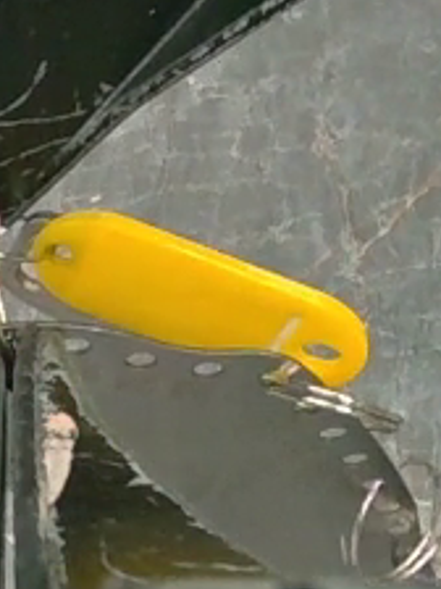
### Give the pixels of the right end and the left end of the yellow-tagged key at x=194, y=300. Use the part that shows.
x=369, y=350 and x=27, y=253

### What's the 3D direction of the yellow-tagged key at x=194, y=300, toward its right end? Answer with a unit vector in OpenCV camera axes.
x=0.87, y=0.25, z=0.43

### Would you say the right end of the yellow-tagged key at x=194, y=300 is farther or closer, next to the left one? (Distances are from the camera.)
Farther.

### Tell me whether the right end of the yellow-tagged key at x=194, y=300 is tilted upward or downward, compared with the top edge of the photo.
Down.

